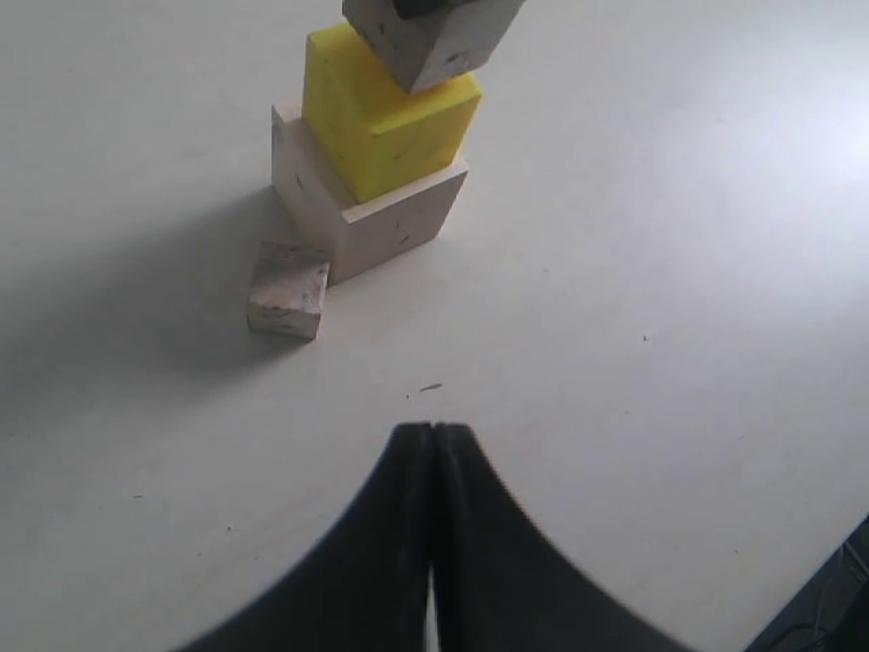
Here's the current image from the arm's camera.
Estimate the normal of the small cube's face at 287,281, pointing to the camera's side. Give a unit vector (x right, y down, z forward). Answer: (0.22, -0.36, -0.91)
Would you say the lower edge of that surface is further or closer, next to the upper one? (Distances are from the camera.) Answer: closer
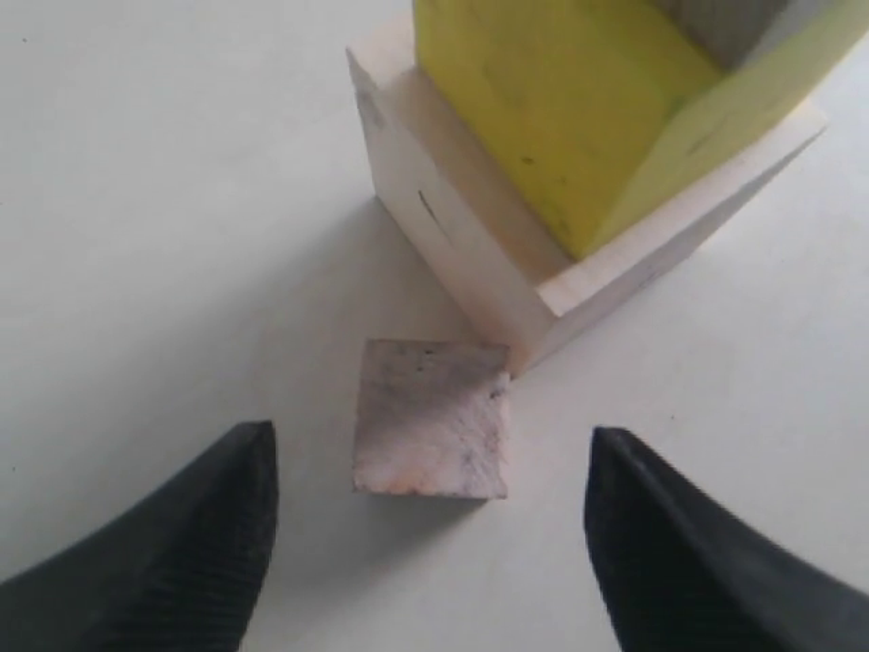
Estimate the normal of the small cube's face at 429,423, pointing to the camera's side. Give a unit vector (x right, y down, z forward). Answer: (0.01, -0.26, -0.97)
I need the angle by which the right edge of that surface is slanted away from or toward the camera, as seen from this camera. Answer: 0°
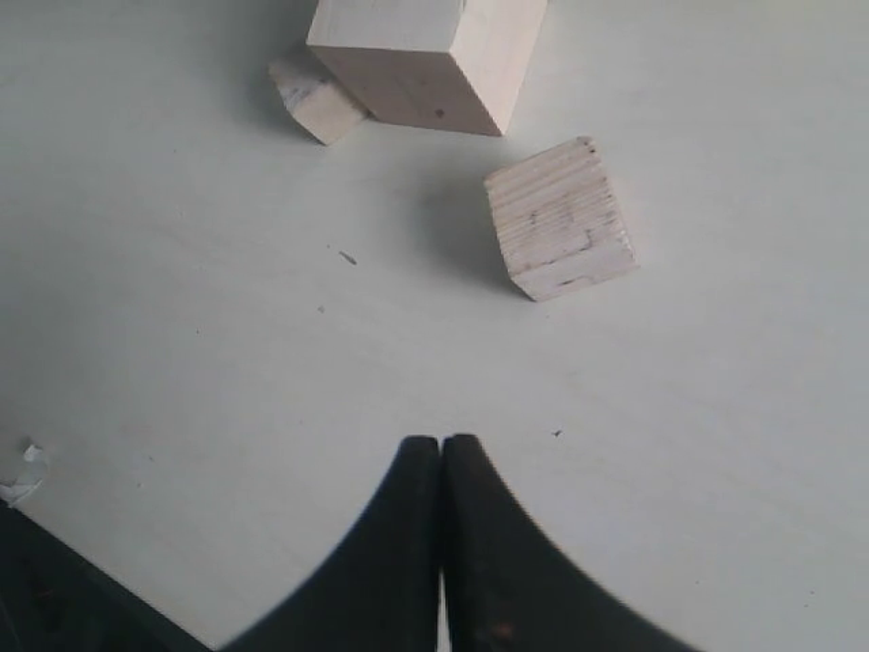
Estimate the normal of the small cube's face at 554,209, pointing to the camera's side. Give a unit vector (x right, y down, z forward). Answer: (-0.39, -0.20, -0.90)
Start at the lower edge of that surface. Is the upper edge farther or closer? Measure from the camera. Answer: farther
